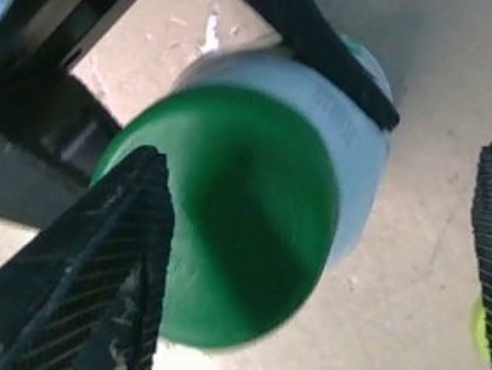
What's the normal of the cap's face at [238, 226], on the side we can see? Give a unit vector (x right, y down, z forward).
[-0.19, 0.20, -0.96]
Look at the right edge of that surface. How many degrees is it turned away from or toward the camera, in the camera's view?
toward the camera by 12 degrees
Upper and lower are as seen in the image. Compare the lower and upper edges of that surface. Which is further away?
the lower edge
